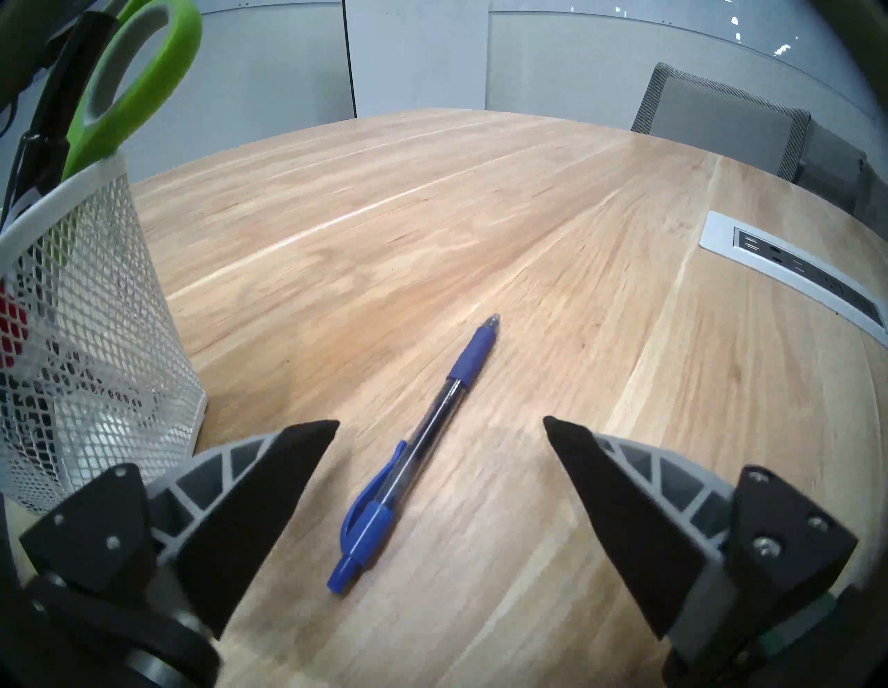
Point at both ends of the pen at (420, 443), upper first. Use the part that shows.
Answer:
(500, 315) and (326, 587)
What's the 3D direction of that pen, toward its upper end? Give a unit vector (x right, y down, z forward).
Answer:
x=0.46, y=-0.62, z=0.64
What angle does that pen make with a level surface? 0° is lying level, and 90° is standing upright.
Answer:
0°
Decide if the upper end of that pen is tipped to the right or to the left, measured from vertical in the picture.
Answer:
right
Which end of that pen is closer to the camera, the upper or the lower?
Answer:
lower
